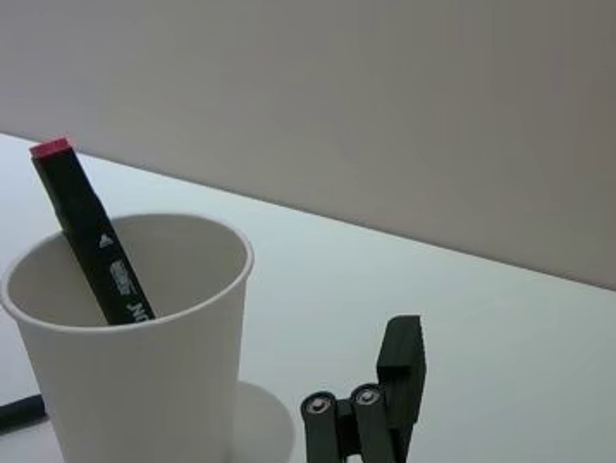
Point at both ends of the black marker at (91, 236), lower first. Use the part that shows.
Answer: (135, 326) and (45, 143)
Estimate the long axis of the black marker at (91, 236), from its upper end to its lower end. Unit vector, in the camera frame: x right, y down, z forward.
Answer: (0.39, 0.91, 0.17)
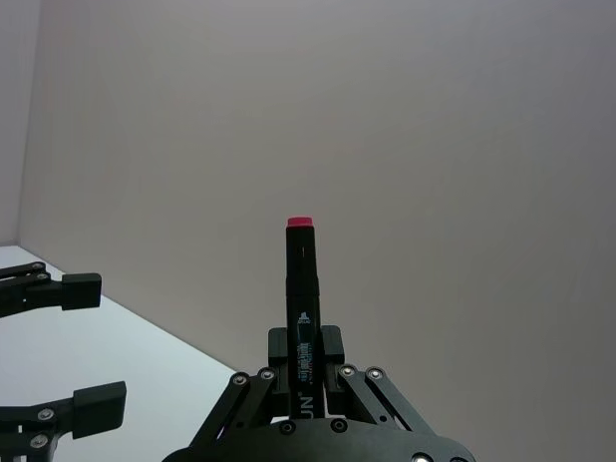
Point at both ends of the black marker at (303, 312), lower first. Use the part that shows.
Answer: (307, 417) and (299, 216)
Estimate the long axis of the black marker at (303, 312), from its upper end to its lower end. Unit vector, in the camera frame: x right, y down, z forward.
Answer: (0.04, 0.93, -0.36)
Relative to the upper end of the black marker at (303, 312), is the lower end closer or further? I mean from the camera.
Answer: closer
